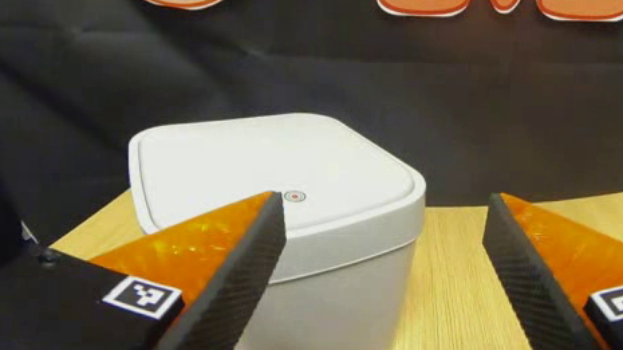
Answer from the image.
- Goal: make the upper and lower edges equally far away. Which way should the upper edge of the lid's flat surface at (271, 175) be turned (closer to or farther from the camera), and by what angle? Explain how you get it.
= Normal (right, down, forward): (-0.07, -0.82, -0.56)
Result: Turn it closer to the camera by 56 degrees.
